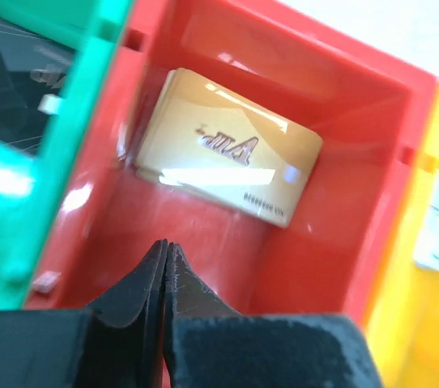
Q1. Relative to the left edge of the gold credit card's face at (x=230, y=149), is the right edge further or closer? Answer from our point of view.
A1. Further

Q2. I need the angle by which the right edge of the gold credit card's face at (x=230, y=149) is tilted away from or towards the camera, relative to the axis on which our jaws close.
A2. 7 deg away

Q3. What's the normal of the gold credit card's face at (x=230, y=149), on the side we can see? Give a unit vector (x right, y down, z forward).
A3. [0.24, 0.04, -0.97]

